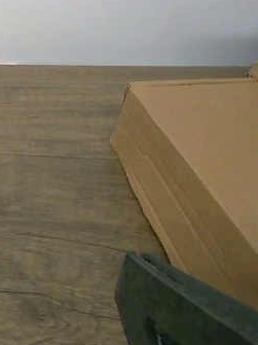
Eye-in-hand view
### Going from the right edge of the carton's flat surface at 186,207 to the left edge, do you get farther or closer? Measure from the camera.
farther

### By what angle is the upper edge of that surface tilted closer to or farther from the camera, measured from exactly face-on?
0°

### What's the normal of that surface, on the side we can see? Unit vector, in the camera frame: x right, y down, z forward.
(-0.90, -0.02, -0.43)

